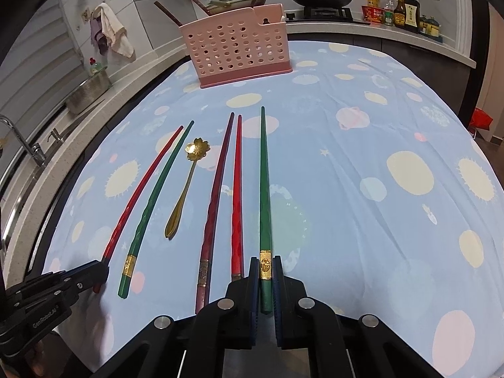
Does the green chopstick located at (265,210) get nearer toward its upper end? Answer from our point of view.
no
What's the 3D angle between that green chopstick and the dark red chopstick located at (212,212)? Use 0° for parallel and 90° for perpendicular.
1°
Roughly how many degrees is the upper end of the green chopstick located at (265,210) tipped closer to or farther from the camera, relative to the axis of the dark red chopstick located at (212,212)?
1° farther from the camera
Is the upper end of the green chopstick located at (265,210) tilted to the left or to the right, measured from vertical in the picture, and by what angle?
1° to the left
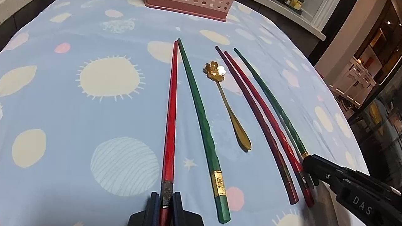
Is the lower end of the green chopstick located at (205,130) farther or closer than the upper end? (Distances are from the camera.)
closer
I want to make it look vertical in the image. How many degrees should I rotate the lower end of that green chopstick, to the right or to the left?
turn it 14° to the left
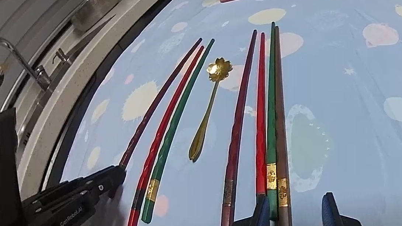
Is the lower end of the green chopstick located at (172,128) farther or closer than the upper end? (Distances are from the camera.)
closer
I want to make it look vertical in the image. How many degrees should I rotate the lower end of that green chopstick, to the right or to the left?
turn it 20° to the right
